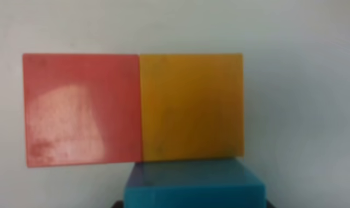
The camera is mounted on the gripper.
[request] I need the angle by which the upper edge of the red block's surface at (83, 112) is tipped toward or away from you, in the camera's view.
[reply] away by 1 degree
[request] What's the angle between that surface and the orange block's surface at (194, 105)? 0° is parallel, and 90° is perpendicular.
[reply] 1 degree
